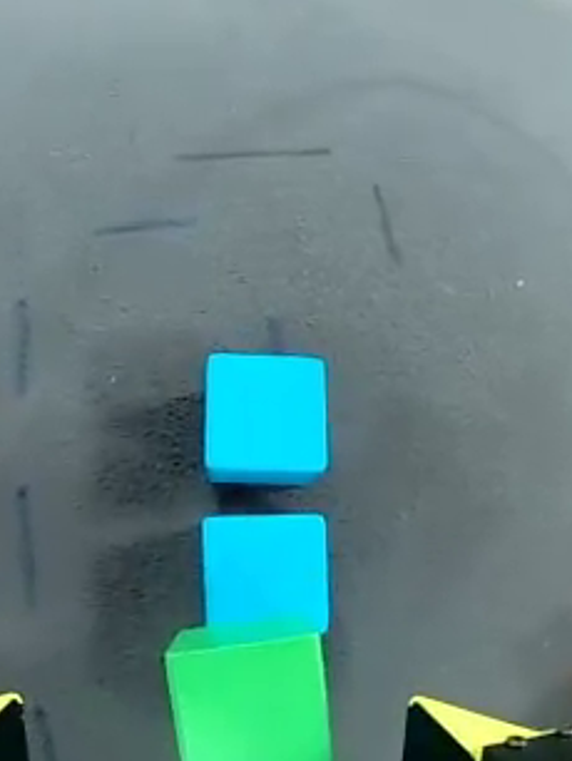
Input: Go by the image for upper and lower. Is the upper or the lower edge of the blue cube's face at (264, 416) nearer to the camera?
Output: Lower.
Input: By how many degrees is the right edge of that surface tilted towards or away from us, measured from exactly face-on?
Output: 5 degrees away.
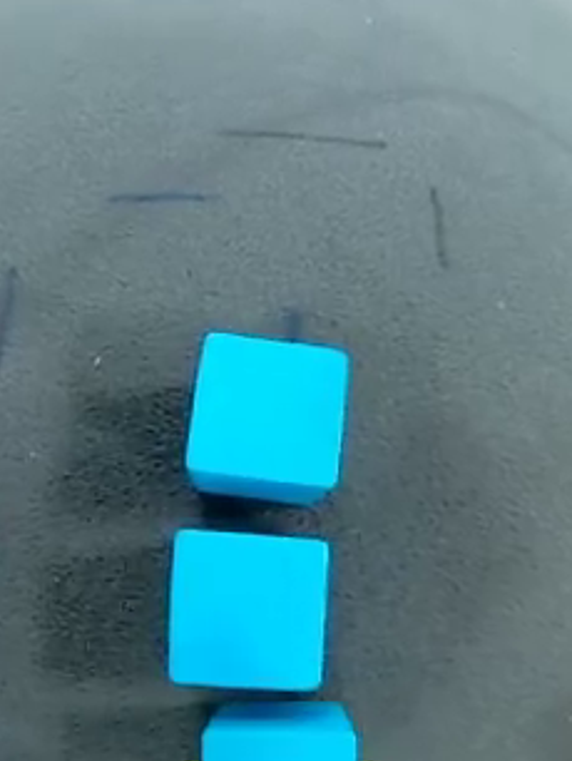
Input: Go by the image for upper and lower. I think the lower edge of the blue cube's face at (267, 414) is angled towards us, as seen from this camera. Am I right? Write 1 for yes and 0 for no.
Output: 1
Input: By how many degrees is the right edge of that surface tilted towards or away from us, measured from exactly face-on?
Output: 5 degrees away.
